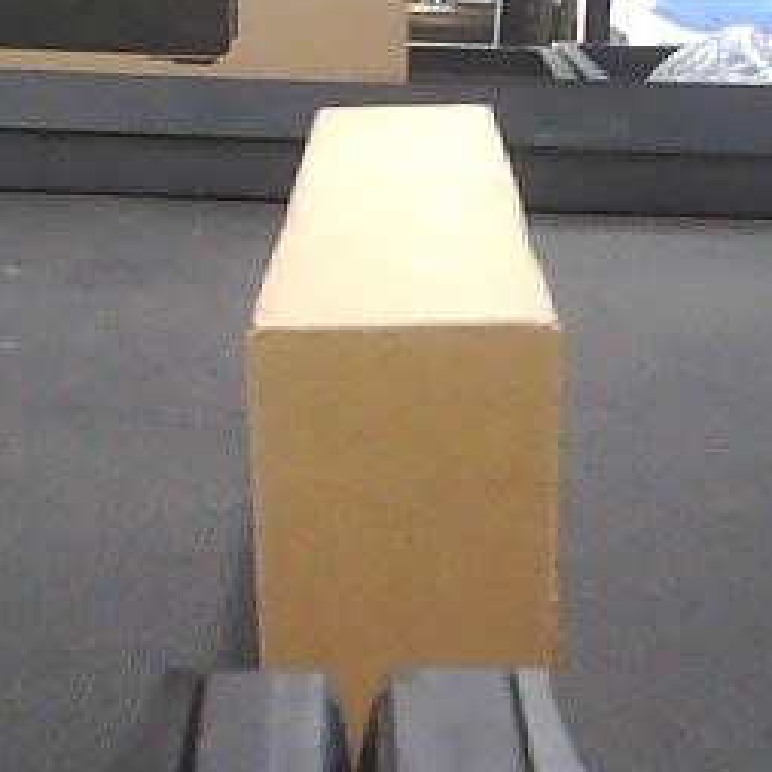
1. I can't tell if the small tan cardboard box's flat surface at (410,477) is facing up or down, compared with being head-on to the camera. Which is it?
down
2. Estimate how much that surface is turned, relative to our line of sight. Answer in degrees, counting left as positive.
-1
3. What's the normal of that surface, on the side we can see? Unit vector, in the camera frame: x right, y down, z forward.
x=0.01, y=0.39, z=-0.92
